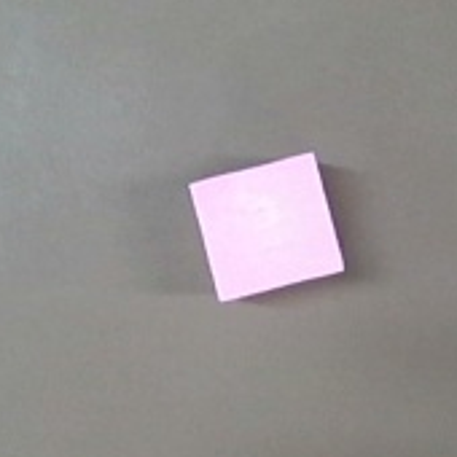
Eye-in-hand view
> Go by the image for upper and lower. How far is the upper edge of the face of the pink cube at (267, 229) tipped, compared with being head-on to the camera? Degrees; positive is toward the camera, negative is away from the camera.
1
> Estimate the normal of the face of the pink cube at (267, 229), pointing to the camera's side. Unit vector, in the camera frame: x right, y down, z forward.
(-0.03, 0.01, -1.00)
